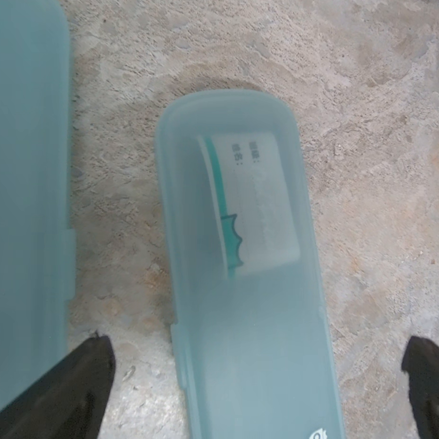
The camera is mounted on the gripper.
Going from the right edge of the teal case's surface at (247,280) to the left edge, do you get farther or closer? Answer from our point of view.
closer
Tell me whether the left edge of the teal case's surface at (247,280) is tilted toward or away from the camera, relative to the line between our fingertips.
toward
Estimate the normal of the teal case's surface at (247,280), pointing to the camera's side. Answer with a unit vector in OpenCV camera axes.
(0.32, 0.02, -0.95)
